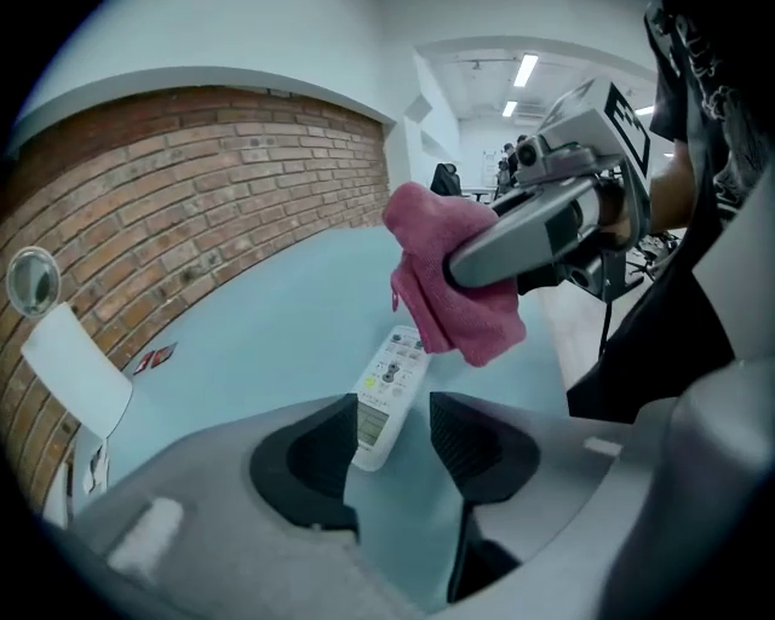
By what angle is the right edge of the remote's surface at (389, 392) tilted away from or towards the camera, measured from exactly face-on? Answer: 6 deg towards the camera
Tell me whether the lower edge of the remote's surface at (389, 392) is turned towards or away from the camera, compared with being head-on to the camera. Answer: towards the camera
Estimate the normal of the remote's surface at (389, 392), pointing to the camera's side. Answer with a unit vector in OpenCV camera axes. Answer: [-0.10, -0.78, -0.62]
